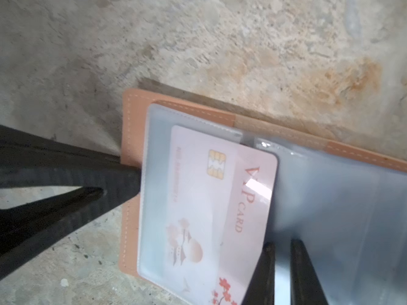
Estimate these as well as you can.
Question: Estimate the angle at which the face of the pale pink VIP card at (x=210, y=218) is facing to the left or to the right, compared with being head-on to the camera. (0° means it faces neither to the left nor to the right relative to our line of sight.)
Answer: 36° to the left

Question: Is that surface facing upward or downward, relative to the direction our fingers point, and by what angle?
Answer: 19° upward

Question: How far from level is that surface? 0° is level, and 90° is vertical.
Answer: 3°

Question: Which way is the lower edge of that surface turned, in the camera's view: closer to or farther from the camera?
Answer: Farther from the camera

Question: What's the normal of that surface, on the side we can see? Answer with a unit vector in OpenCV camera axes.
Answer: [-0.57, 0.19, -0.80]

